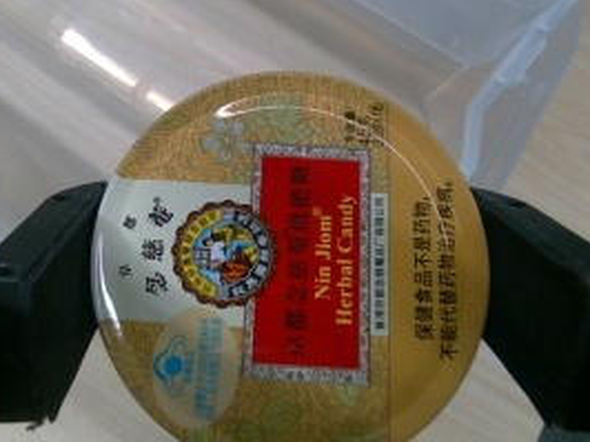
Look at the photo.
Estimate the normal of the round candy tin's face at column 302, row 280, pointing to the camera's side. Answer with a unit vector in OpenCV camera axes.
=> (0.12, -0.06, -0.99)
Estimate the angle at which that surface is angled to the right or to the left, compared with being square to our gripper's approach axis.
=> 1° left
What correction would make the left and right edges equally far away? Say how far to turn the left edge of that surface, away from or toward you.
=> Turn it 8° away from me
